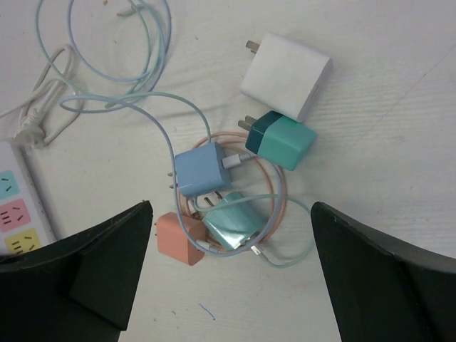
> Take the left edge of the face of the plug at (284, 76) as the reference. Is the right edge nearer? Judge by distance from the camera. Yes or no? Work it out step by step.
Normal (right, down, forward): (-0.38, 0.03, -0.92)
Result: Yes.
